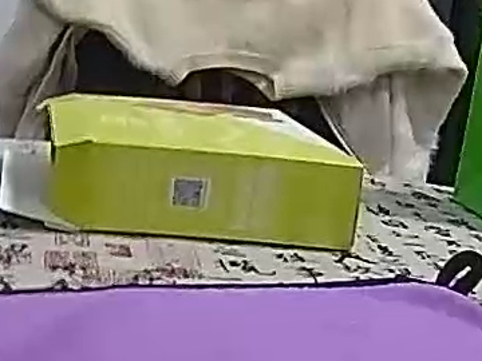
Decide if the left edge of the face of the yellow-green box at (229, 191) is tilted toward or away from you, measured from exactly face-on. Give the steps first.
Normal (right, down, forward): [0.19, 0.20, -0.96]
Result: Toward me.
